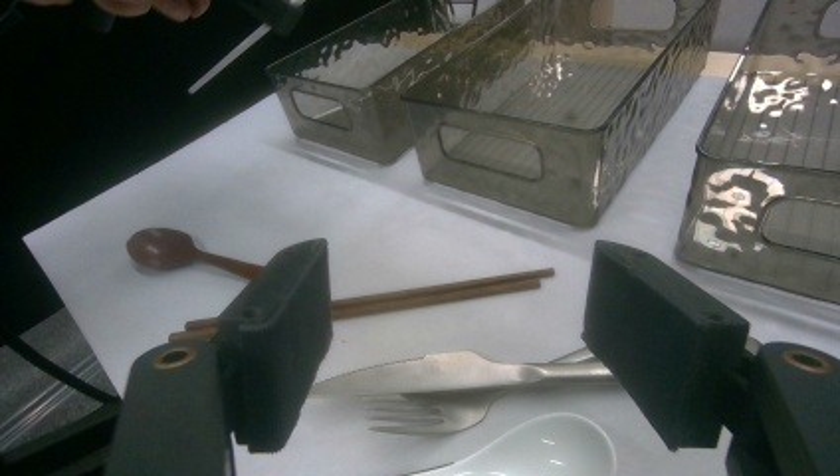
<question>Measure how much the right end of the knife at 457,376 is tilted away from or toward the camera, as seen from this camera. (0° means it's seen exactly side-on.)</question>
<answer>4° toward the camera</answer>
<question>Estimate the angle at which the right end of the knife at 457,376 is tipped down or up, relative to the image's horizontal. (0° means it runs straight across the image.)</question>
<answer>3° up</answer>
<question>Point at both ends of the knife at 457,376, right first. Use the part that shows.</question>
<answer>610,369 and 310,382</answer>
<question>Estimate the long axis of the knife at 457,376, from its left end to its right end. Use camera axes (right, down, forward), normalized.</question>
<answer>(0.99, -0.08, -0.13)</answer>
